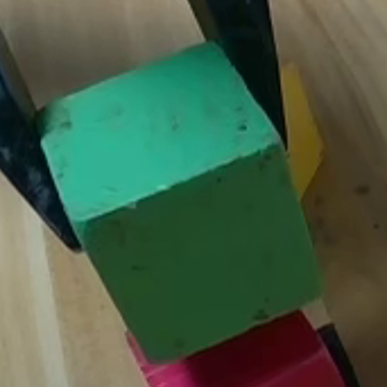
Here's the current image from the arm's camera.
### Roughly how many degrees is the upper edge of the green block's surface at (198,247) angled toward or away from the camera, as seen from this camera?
toward by 32 degrees

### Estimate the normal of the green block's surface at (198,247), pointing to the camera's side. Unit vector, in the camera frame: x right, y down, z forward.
(0.19, 0.47, -0.86)

